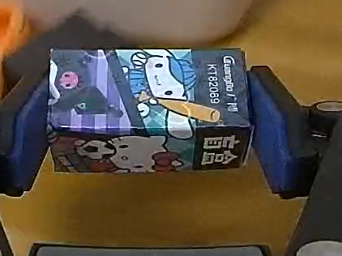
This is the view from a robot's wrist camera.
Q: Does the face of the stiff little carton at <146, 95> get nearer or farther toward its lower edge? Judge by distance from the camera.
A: Nearer.
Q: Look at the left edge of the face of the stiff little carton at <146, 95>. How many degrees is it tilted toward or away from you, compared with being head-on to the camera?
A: 0 deg.
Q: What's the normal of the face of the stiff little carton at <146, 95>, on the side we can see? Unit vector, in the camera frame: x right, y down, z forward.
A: (0.04, -0.41, -0.91)
